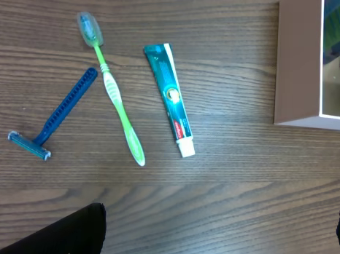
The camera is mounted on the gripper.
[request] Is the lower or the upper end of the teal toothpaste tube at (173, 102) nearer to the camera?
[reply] the lower end
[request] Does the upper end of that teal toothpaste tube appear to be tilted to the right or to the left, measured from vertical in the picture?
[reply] to the left
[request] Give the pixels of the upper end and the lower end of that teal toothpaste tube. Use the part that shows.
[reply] (155, 43) and (189, 156)
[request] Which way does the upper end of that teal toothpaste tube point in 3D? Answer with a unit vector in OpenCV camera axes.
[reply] [-0.27, -0.95, 0.15]
